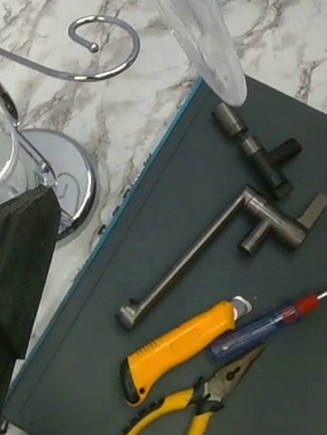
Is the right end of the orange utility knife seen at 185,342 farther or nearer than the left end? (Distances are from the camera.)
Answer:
Farther.
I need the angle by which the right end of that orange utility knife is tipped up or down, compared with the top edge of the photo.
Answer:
Up by 33 deg.
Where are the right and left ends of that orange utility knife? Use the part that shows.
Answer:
247,301 and 118,385
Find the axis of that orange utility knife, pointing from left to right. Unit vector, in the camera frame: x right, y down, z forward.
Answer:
[0.86, -0.45, 0.24]
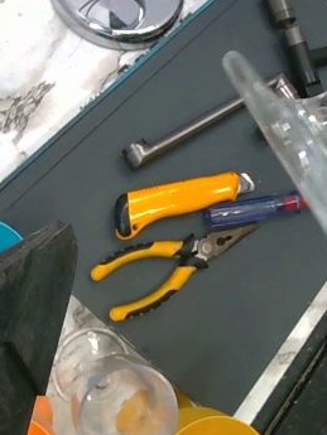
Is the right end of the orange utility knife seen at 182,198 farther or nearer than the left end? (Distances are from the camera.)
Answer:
Farther.
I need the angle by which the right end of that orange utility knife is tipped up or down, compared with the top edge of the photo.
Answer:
Up by 15 deg.
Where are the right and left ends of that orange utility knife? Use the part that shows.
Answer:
252,179 and 111,217
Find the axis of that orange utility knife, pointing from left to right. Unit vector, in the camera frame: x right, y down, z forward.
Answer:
[0.92, -0.25, 0.31]
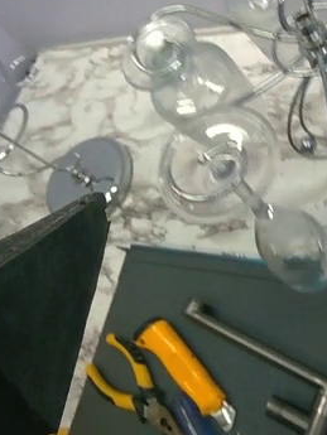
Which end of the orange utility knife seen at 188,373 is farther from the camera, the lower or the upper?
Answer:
The upper end.
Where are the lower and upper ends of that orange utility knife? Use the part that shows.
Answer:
233,427 and 147,322
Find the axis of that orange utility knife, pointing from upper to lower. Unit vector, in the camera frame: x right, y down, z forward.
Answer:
[0.58, 0.60, -0.55]
